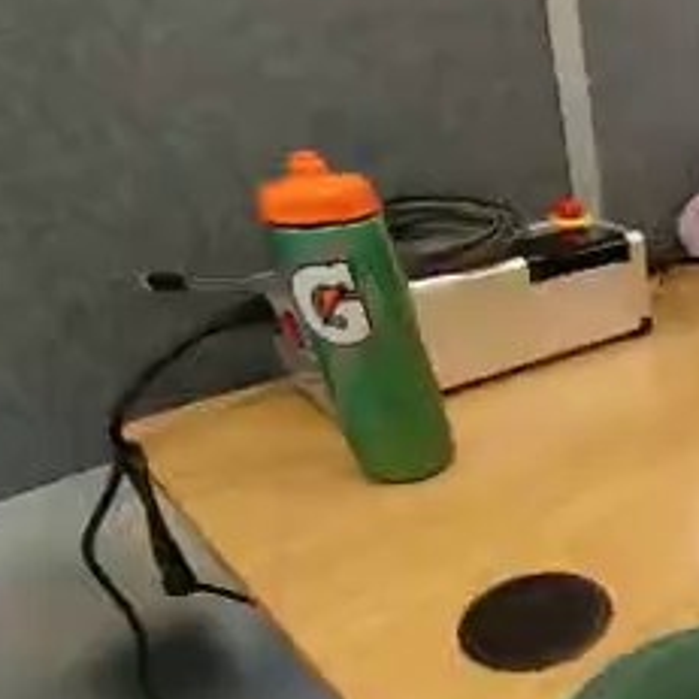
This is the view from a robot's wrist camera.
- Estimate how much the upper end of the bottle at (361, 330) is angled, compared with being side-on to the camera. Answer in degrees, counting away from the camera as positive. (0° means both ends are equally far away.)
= -16
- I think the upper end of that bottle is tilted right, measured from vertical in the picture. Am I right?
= nope
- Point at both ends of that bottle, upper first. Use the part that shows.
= (297, 152) and (417, 480)
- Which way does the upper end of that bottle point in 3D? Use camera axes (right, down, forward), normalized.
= x=-0.27, y=-0.92, z=-0.28
